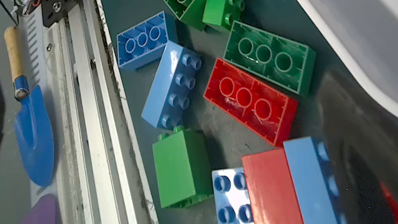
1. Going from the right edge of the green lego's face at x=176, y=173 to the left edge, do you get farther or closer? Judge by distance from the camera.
Farther.
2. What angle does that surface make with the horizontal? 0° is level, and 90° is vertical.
2 deg.
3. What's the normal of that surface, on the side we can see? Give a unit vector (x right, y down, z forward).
[-0.50, -0.12, -0.86]
